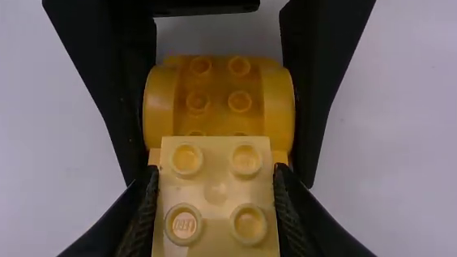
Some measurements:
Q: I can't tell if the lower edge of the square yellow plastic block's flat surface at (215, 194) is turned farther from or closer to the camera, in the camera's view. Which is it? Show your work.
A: Normal (right, down, forward): x=0.02, y=-0.35, z=-0.94
Result: closer to the camera
